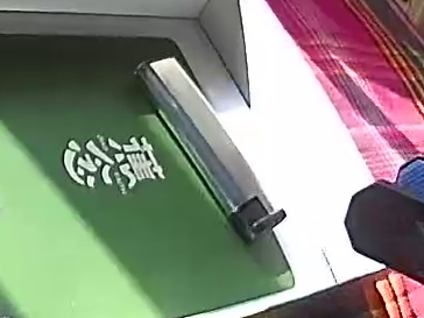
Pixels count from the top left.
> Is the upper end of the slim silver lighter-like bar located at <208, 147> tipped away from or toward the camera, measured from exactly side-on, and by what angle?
14 degrees away from the camera
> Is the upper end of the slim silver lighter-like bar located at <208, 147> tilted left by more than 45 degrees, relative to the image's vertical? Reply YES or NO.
NO
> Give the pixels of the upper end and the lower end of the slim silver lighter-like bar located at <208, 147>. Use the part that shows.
<149, 59> and <264, 236>
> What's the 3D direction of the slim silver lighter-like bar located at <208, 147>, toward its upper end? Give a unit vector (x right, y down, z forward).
(-0.56, -0.80, 0.22)
